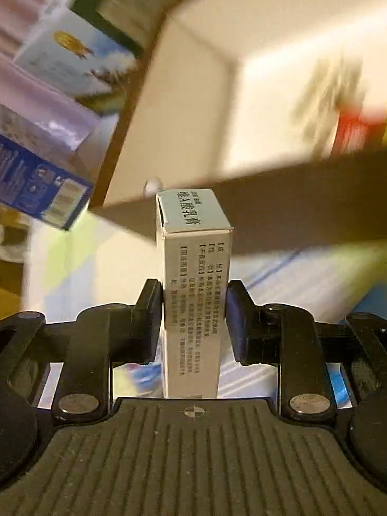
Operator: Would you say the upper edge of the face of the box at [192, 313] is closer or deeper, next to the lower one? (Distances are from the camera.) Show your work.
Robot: Normal (right, down, forward): [0.16, 0.57, -0.80]
Result: Closer.
